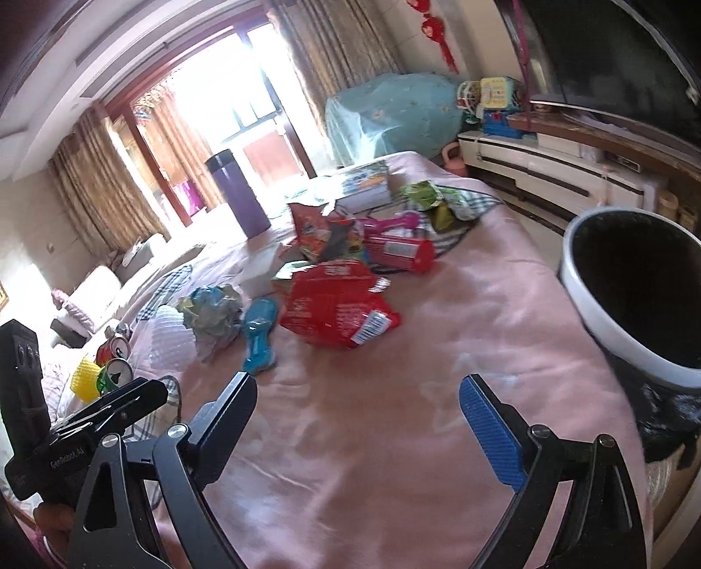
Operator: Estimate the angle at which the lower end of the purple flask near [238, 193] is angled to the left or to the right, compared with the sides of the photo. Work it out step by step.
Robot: Ends: lower [260, 233]; upper [217, 153]
Result: 28 degrees to the right
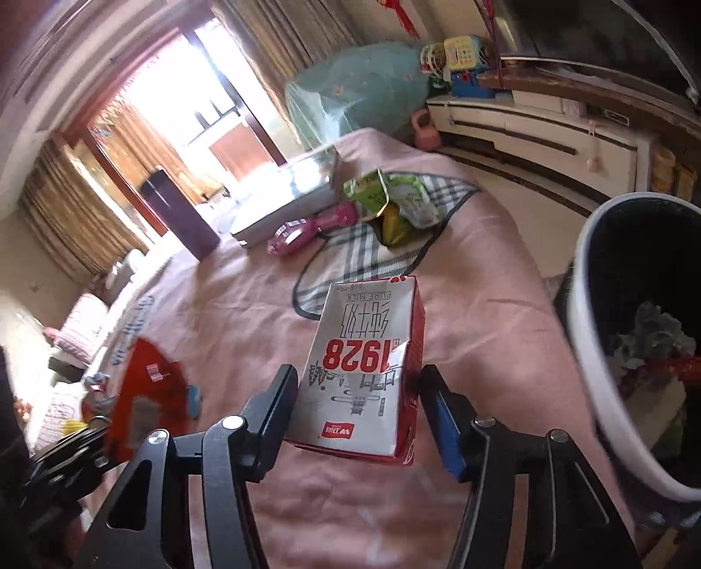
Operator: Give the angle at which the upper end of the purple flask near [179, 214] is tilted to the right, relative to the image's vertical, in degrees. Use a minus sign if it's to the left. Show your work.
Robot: Ends: upper [149, 176]; lower [211, 252]
Result: -39
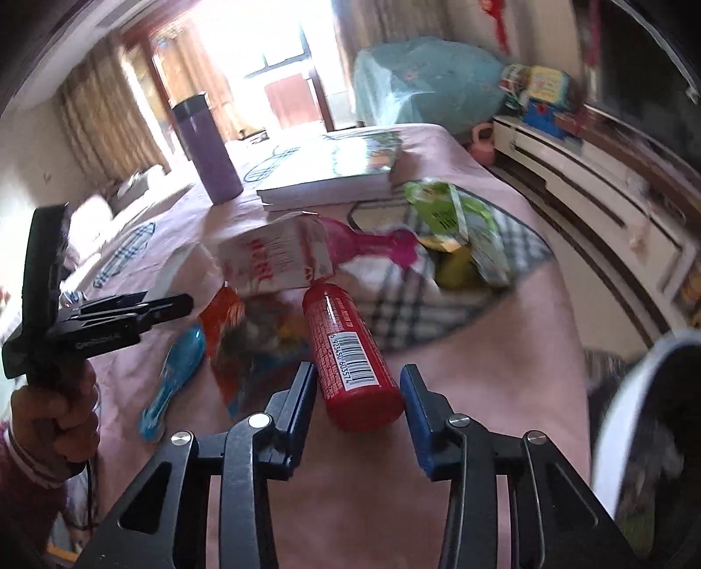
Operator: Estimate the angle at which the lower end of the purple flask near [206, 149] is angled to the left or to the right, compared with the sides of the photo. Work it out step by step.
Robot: Ends: lower [230, 199]; upper [185, 99]
Result: 24 degrees to the right
